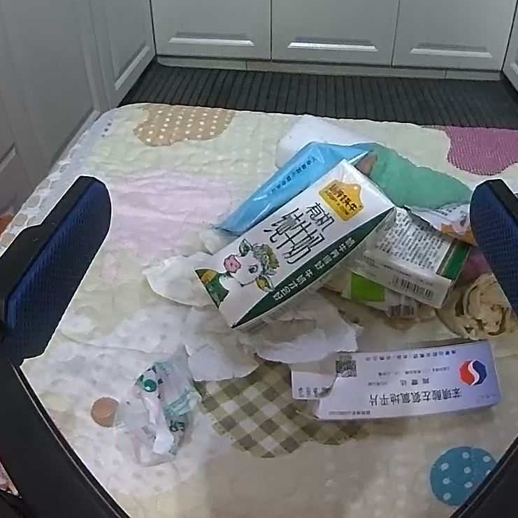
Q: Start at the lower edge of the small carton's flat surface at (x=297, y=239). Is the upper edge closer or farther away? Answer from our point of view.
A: Farther away
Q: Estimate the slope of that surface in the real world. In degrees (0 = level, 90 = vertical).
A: 23°
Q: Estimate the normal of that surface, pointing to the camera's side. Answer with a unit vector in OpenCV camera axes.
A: [-0.28, -0.30, -0.91]
